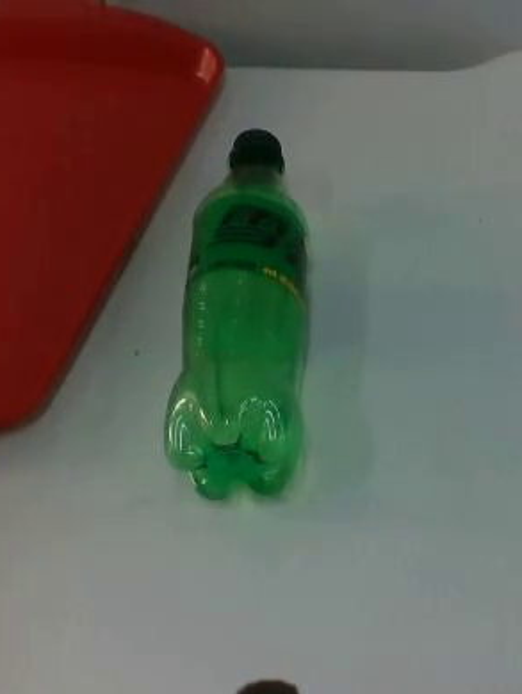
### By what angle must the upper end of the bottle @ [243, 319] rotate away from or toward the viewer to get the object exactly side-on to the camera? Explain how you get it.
Ends: upper [261, 130]; lower [225, 498]
Axis, lower to upper (right, down, forward): x=0.07, y=-0.74, z=0.67
Result: turn it toward the viewer by 45°

